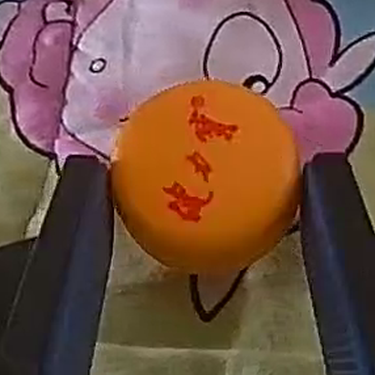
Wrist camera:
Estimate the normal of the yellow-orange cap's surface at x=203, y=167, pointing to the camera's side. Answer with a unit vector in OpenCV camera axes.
[-0.09, -0.34, -0.94]
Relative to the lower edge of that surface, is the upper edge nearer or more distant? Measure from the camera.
More distant.
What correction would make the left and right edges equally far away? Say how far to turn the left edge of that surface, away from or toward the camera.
Turn it toward the camera by 4 degrees.
